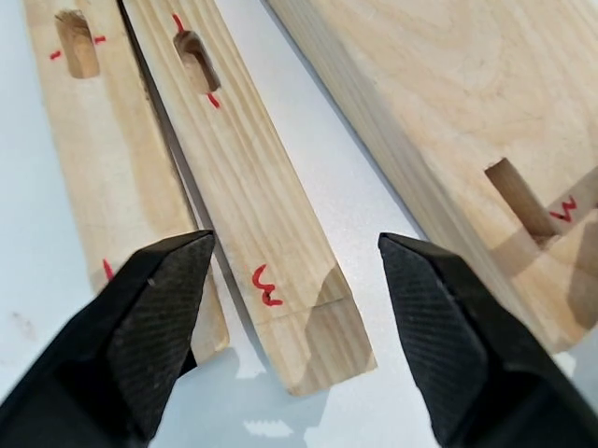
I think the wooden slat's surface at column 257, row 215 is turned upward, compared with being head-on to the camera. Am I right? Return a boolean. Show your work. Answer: Normal (right, down, forward): x=0.11, y=-0.23, z=-0.97
Result: true
